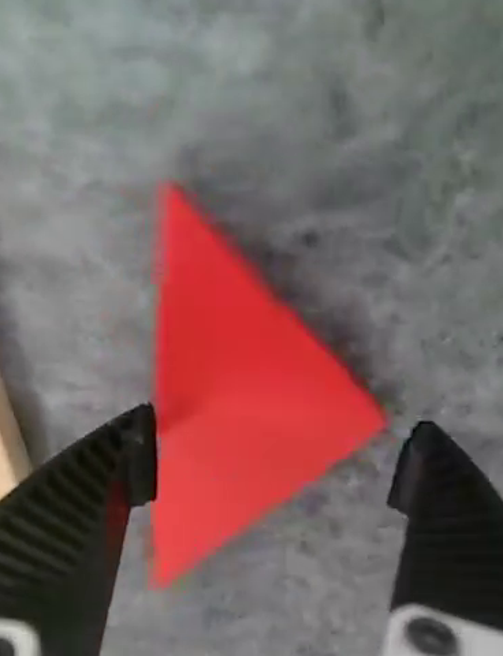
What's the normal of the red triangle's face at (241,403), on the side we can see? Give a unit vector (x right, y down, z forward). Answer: (0.01, 0.39, -0.92)
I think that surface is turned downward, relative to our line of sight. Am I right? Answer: Yes
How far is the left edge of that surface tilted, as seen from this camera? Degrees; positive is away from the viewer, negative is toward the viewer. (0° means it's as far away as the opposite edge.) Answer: 0
